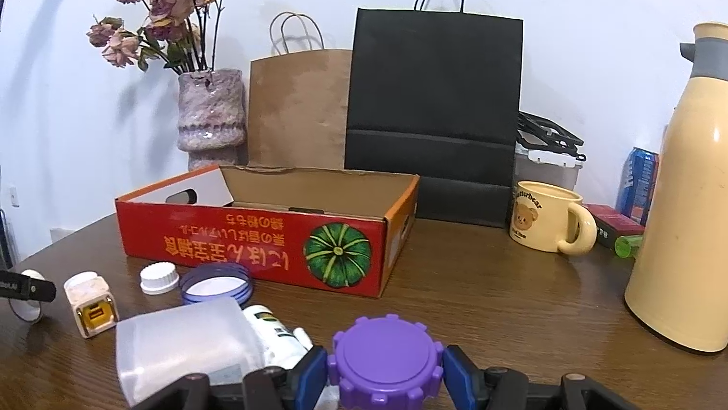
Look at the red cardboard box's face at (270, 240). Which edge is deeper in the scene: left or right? the left edge
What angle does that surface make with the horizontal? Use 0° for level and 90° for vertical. 87 degrees
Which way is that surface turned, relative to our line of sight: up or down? down
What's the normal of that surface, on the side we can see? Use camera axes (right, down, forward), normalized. x=-0.25, y=0.29, z=-0.92
